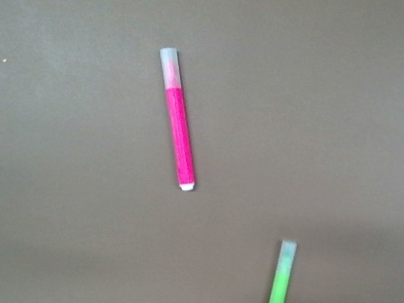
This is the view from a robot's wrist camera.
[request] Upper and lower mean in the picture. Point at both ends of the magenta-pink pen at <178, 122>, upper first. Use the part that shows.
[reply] <167, 47> and <188, 190>
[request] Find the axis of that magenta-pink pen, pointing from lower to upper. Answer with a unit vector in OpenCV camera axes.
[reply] [-0.12, -0.99, 0.00]
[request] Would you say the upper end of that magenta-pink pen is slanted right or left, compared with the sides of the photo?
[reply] Left.
